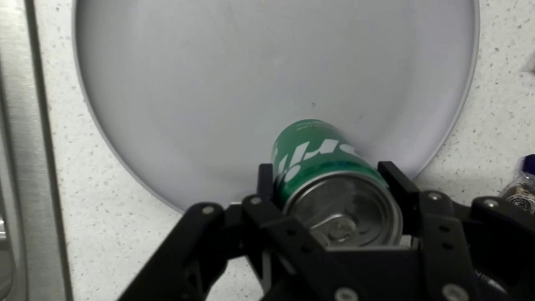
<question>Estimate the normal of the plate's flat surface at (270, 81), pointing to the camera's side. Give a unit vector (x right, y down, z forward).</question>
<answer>x=0.01, y=0.20, z=-0.98</answer>
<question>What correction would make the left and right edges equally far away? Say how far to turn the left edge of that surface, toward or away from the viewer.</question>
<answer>Turn it away from the viewer by 1°</answer>
